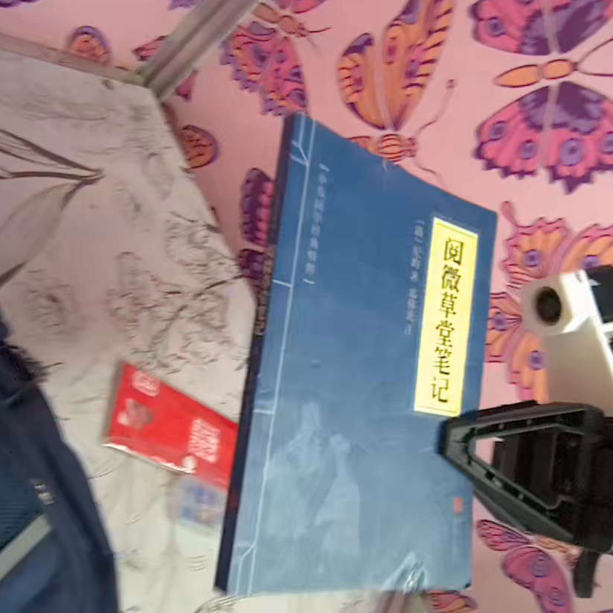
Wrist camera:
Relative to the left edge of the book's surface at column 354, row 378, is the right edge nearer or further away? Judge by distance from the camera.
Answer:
further away
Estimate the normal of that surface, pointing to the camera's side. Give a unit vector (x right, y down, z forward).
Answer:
x=0.51, y=-0.12, z=-0.85
